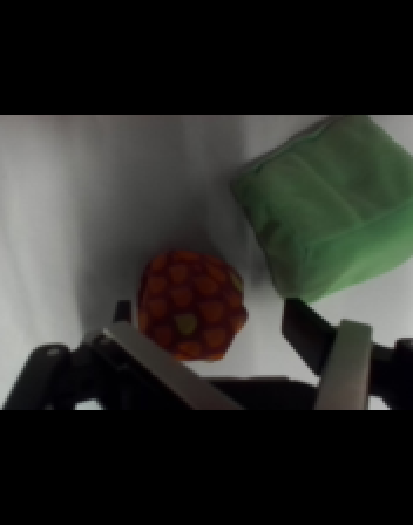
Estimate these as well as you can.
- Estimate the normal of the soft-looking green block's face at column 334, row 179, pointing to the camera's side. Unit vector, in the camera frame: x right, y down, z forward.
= [-0.06, -0.33, -0.94]
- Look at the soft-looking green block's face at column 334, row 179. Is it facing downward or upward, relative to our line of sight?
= Upward.
